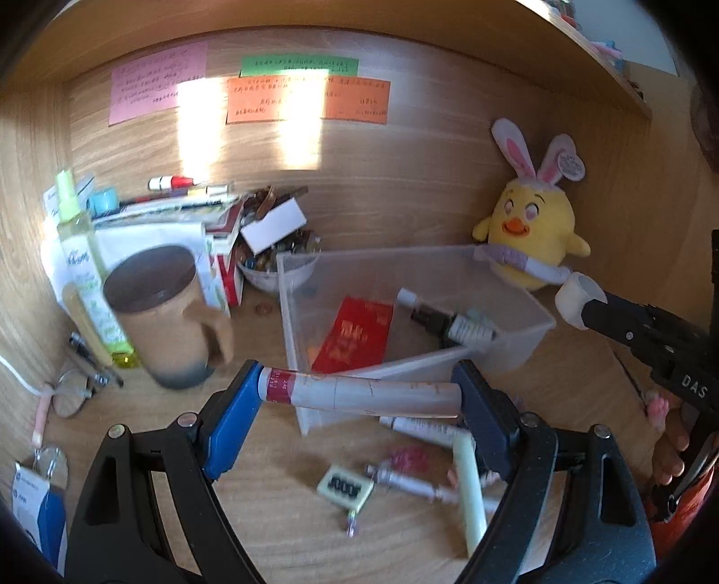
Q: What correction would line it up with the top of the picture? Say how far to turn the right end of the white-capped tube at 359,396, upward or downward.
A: Turn it upward by 5 deg
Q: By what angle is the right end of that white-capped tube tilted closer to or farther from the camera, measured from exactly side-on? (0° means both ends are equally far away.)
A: 0 deg
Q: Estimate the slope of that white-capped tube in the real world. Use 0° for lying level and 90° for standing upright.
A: 2 deg
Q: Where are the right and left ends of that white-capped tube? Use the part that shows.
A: 461,401 and 258,382
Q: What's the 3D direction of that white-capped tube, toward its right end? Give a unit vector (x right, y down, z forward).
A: x=1.00, y=0.09, z=-0.04
